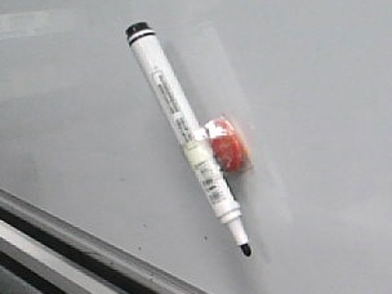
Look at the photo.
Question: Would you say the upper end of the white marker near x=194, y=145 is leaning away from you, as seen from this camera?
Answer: Yes

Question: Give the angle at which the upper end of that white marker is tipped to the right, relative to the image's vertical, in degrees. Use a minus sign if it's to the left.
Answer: -27

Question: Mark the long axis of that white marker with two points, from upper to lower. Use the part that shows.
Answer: x=133, y=24 and x=250, y=255

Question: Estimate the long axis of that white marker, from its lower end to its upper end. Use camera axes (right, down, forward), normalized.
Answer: (-0.43, -0.88, 0.21)

